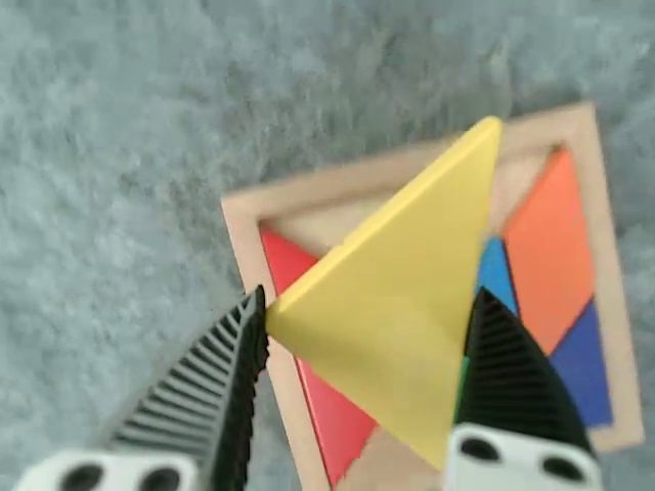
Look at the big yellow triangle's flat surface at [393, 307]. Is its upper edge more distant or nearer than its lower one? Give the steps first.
Normal (right, down, forward): x=0.00, y=0.44, z=-0.90
Result: Nearer
